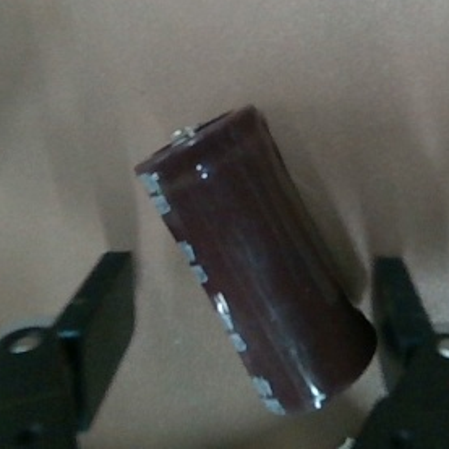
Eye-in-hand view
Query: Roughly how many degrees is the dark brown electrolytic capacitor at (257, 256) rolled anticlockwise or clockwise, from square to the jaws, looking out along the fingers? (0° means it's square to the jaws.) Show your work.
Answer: Ends: upper (189, 125); lower (333, 399)
Axis, lower to upper (right, down, forward): [-0.47, -0.86, -0.18]
Fingers: [0.10, -0.33, 0.94]
Result: 27° anticlockwise
